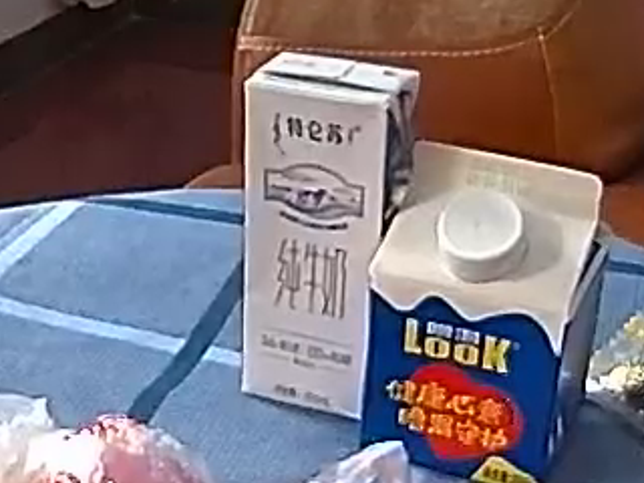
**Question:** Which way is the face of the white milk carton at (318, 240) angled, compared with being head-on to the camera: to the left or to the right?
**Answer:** Left

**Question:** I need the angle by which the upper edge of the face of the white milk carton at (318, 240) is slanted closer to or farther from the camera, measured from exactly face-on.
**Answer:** 25 deg closer

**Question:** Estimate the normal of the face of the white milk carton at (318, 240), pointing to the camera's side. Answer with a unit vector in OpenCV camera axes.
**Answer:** (-0.37, 0.39, -0.84)

